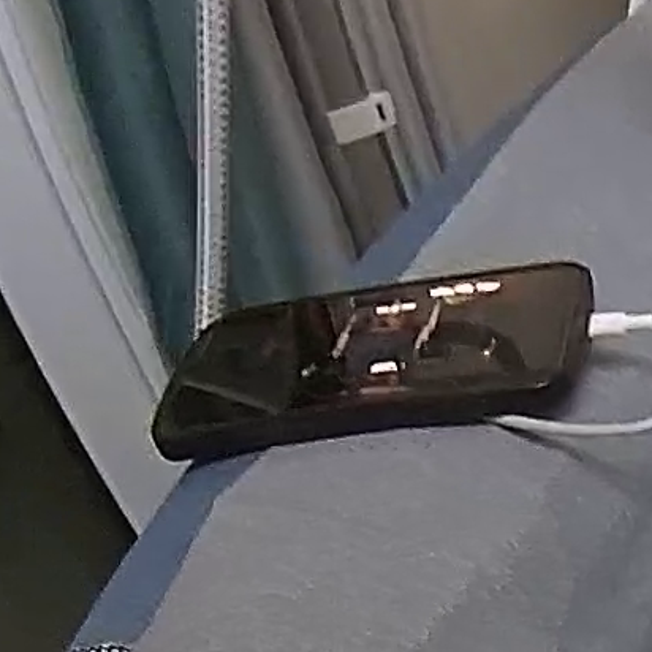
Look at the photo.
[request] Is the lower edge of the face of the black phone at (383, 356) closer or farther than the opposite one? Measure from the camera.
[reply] Closer.
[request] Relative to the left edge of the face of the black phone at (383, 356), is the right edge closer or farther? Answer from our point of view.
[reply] Closer.
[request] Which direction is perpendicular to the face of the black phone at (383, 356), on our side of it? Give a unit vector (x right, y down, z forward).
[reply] x=-0.32, y=-0.79, z=-0.52
